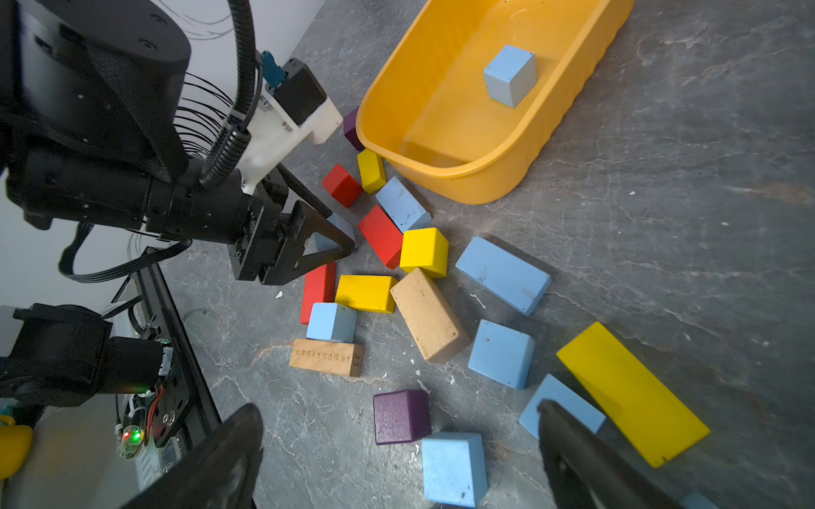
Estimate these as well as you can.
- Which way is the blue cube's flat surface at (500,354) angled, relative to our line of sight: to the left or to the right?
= Left.
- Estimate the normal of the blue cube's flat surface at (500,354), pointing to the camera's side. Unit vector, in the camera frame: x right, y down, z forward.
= (-0.47, -0.35, -0.81)
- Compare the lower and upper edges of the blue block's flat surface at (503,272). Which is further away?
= Upper.
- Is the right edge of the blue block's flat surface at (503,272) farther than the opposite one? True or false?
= False.
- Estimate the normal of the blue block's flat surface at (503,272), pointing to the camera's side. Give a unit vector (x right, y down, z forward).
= (-0.47, -0.35, -0.81)
